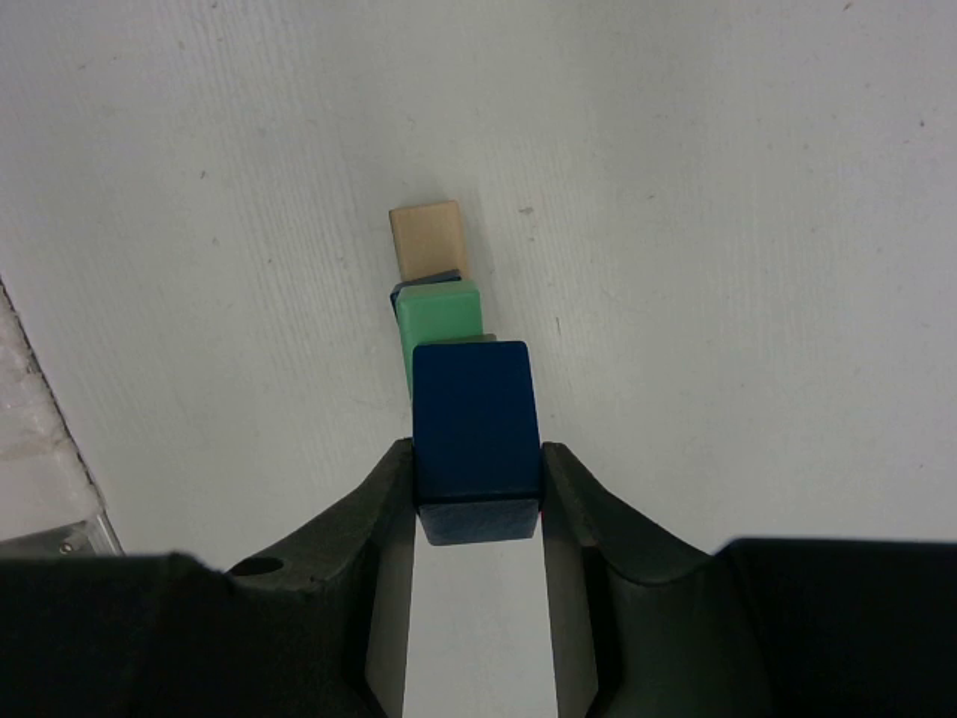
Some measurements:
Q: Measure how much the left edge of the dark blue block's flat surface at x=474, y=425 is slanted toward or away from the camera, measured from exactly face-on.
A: 1° toward the camera
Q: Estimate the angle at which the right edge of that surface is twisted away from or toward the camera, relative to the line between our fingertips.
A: 3° away from the camera
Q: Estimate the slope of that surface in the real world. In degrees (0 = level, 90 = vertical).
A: 43°
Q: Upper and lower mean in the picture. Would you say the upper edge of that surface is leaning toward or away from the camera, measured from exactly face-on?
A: Away from the camera
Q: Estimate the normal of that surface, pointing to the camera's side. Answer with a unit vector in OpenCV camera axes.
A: x=0.03, y=-0.47, z=-0.88
